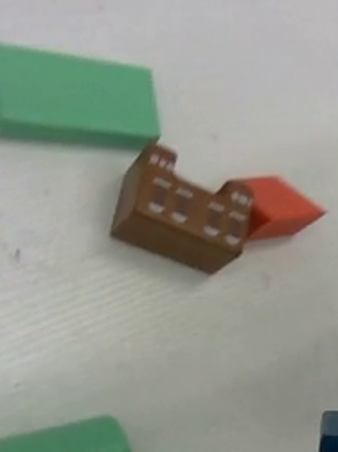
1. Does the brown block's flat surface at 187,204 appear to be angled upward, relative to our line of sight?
Yes.
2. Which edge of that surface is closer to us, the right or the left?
Left.
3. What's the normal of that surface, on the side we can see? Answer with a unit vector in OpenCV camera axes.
x=0.36, y=-0.34, z=-0.87
